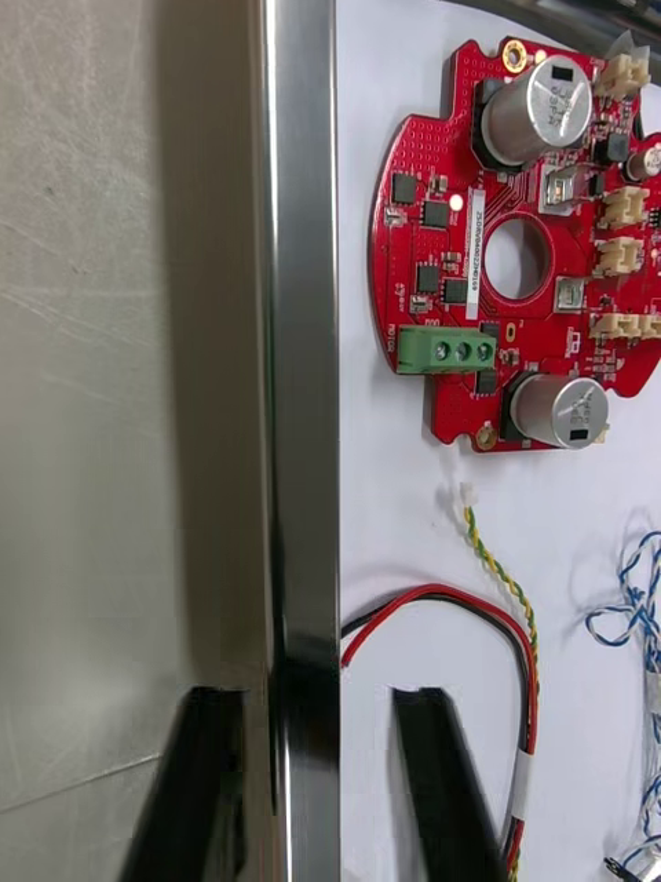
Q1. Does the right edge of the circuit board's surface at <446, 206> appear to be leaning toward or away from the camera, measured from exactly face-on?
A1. away

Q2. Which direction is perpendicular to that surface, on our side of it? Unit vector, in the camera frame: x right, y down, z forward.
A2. (0.34, 0.20, -0.92)

